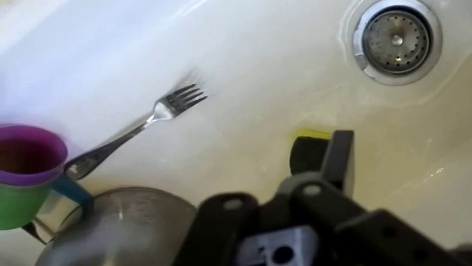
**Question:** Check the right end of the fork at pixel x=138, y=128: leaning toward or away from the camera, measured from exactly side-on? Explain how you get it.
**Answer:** Ends: right x=200, y=87; left x=67, y=175
Axis, left to right (right, down, forward): (0.76, -0.51, -0.39)
Result: Toward

